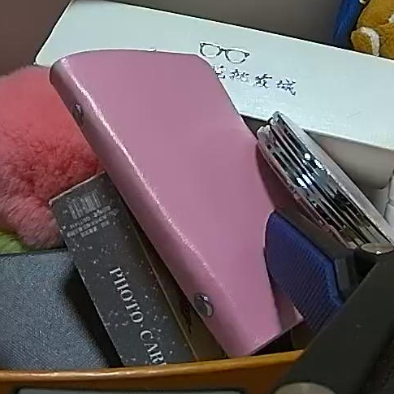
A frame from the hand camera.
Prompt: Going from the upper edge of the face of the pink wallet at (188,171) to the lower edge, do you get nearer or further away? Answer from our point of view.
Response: Nearer.

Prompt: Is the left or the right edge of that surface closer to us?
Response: Left.

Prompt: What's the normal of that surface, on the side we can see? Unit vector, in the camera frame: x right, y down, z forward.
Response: (0.51, -0.59, -0.63)

